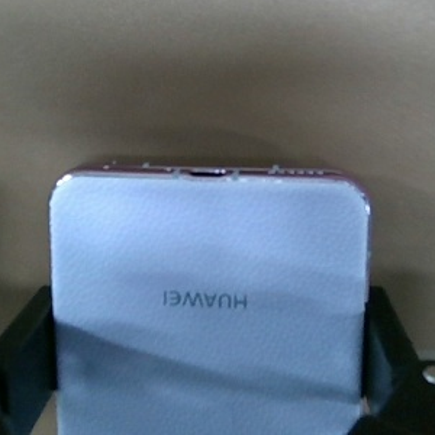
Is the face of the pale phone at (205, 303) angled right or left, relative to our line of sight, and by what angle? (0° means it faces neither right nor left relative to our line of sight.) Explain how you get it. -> Normal (right, down, forward): [-0.07, 0.28, -0.96]
Result: left by 6 deg
